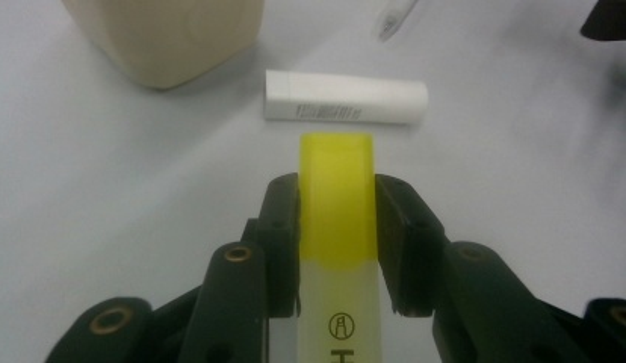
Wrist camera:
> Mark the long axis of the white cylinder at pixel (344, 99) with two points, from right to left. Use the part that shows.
(427, 106) and (264, 92)
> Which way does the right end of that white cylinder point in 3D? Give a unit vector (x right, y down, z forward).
[0.98, 0.03, 0.21]
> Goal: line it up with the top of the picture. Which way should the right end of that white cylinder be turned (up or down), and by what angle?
Turn it 5° up
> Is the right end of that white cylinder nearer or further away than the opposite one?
Further away
